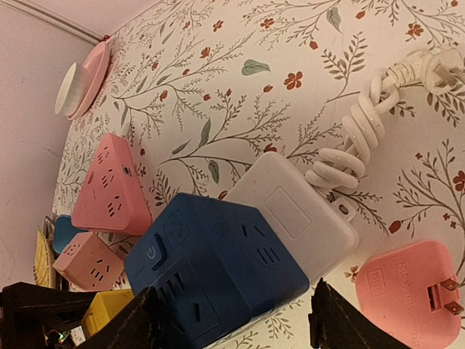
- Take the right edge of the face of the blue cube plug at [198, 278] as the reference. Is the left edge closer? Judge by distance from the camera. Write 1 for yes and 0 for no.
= 0
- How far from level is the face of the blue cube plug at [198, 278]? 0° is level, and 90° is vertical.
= 3 degrees
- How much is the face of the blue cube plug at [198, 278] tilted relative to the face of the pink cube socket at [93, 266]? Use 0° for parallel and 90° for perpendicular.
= 84 degrees
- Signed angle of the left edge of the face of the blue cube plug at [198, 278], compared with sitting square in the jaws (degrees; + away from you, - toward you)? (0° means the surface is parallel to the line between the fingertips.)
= 32
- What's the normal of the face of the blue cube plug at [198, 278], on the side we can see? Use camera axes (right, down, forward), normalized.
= x=-0.55, y=-0.23, z=-0.81
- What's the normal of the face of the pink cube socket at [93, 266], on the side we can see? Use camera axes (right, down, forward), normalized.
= x=0.78, y=-0.22, z=-0.59
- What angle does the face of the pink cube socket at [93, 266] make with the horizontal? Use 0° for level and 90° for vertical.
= 87 degrees
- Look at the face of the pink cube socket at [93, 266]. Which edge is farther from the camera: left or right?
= right
